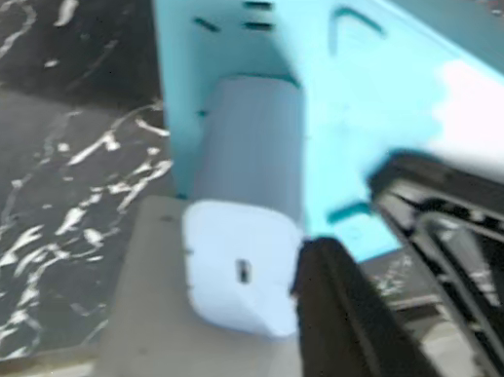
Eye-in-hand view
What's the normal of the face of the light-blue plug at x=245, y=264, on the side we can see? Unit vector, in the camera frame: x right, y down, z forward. (-0.13, 0.74, -0.66)
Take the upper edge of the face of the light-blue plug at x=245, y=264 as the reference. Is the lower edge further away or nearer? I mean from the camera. Further away
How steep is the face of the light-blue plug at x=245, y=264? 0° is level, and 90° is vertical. 40°
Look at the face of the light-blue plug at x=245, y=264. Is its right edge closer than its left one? Yep
